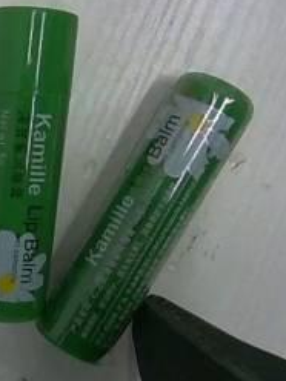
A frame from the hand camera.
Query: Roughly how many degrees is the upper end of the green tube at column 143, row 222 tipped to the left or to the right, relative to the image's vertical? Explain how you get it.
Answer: Ends: upper column 223, row 81; lower column 67, row 352
Result: To the right by 30 degrees
